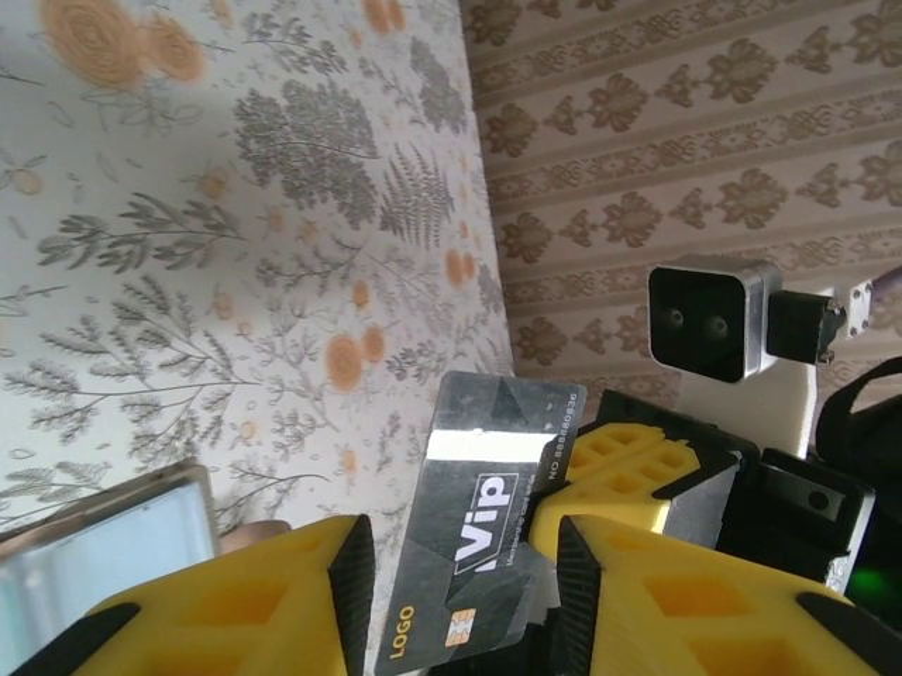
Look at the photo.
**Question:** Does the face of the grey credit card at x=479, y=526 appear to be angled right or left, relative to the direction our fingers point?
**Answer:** Right.

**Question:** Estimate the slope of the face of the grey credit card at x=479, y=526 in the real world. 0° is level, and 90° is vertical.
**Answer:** 36 degrees.

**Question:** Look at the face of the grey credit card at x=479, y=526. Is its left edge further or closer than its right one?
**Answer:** Closer.

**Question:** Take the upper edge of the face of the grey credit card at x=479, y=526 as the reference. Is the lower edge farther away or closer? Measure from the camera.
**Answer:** Farther away.

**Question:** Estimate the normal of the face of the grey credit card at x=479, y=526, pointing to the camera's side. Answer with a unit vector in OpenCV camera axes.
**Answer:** (0.55, 0.23, -0.80)

